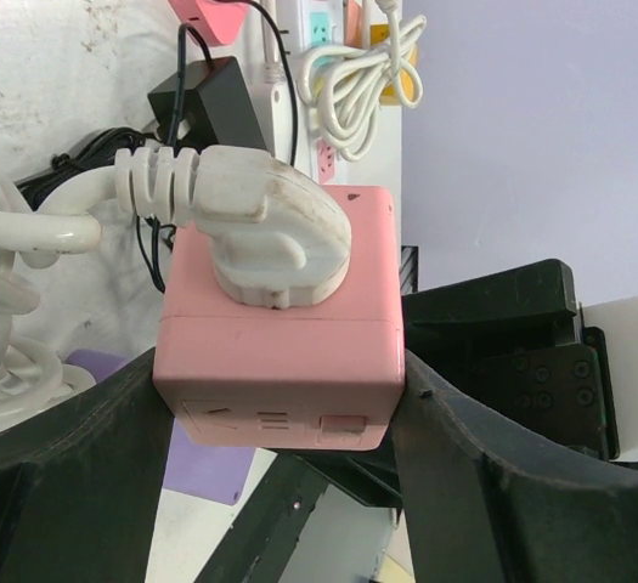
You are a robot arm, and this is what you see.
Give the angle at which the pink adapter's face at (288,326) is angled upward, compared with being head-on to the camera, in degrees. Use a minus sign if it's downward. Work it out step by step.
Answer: Normal (right, down, forward): x=0.08, y=-0.39, z=-0.92
Result: 19
